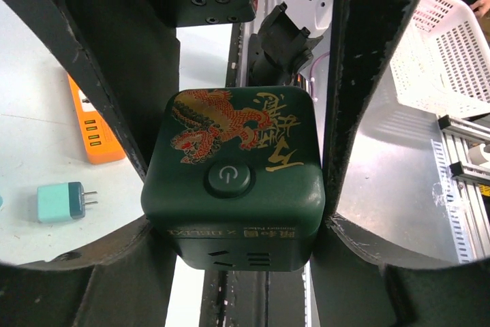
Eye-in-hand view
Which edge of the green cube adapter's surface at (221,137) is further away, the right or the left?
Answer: Left
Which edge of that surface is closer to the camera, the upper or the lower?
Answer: Lower
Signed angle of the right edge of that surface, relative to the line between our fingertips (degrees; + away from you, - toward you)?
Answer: -4
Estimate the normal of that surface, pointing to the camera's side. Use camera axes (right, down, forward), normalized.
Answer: [-0.09, -0.56, -0.82]
